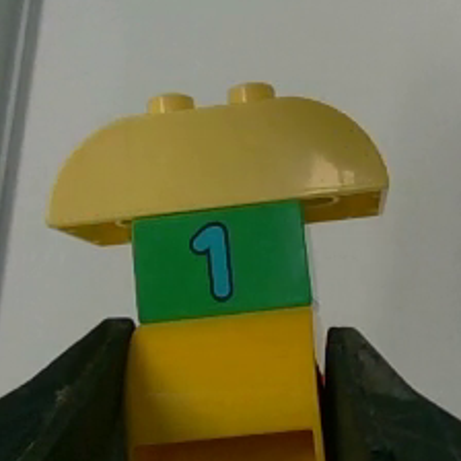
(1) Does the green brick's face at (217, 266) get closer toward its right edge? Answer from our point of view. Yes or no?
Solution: yes
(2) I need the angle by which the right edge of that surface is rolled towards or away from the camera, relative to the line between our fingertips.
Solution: 7 deg towards the camera
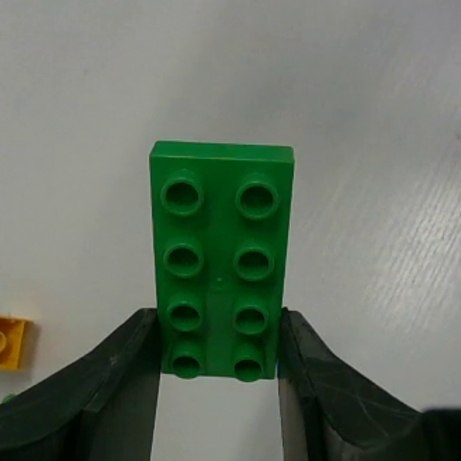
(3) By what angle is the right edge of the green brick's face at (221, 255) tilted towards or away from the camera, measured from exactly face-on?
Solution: 5 deg towards the camera
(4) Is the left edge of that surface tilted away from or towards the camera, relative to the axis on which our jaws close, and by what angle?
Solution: 3 deg away from the camera
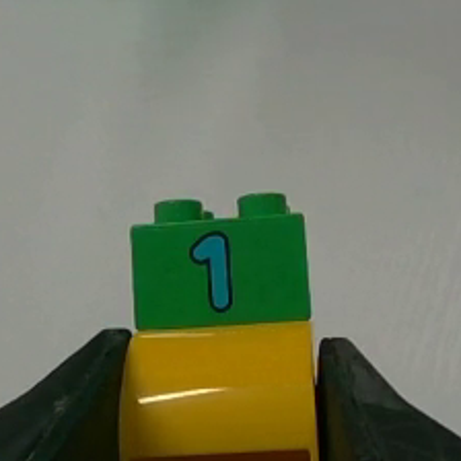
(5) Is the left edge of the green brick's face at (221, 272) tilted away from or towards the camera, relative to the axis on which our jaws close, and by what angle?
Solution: 7 deg away from the camera
